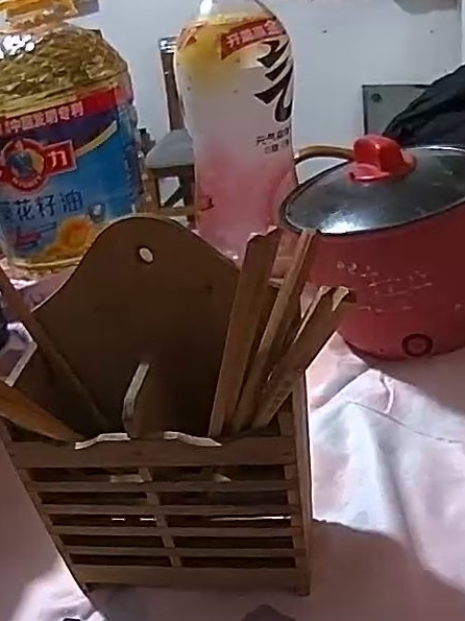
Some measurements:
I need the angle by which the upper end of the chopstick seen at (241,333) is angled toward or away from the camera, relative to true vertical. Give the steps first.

Ends: upper (267,228); lower (217,439)
Axis, lower to upper (right, down, forward): [0.15, -0.72, -0.67]
Up: [-0.14, -0.86, -0.49]
Result: toward by 15°

